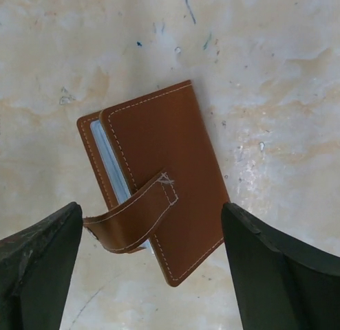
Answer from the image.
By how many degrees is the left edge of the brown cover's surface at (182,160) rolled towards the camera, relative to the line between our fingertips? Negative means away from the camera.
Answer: 41
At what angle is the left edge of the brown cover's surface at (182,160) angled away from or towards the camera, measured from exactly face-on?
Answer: 47° towards the camera
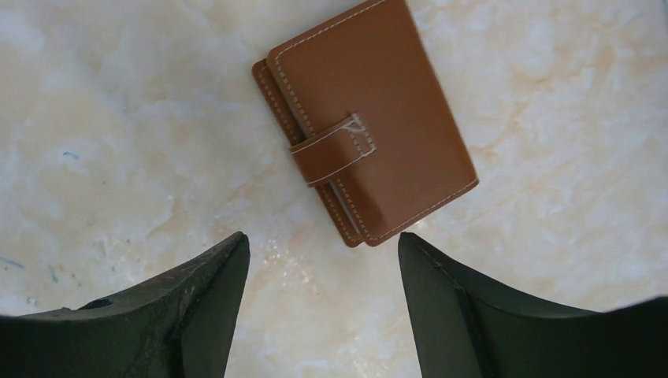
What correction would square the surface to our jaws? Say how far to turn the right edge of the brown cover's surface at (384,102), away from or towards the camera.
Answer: Turn it 12° towards the camera
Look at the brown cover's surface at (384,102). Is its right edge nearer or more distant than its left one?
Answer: More distant
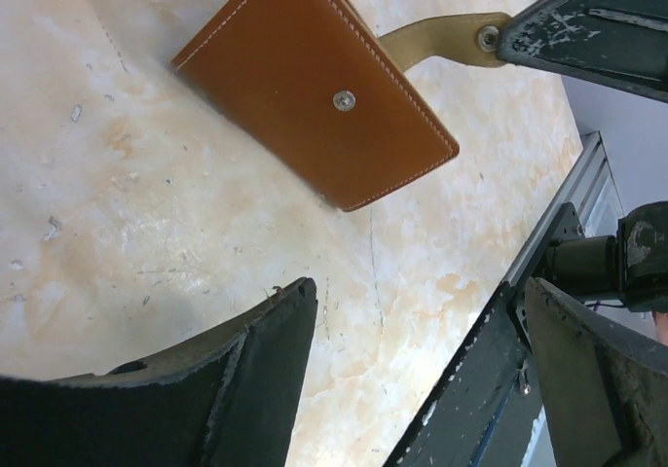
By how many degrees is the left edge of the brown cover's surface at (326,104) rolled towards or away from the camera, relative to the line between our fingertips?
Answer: 3° away from the camera
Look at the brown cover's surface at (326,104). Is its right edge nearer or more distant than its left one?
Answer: Nearer
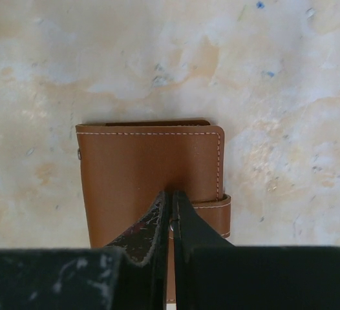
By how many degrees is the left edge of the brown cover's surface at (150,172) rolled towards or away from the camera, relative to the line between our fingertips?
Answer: 1° away from the camera
